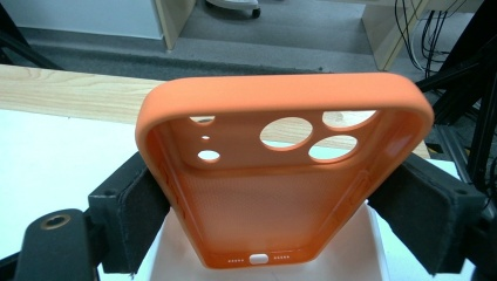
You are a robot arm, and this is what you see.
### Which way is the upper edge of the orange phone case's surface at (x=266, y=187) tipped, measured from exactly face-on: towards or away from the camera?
Towards

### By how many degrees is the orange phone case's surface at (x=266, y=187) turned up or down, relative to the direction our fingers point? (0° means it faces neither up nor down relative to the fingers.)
Down by 30 degrees

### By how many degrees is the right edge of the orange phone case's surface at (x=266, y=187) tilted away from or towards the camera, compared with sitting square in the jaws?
Away by 3 degrees

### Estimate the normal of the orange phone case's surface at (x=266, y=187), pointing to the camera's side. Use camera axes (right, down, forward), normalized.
x=0.05, y=0.74, z=-0.67

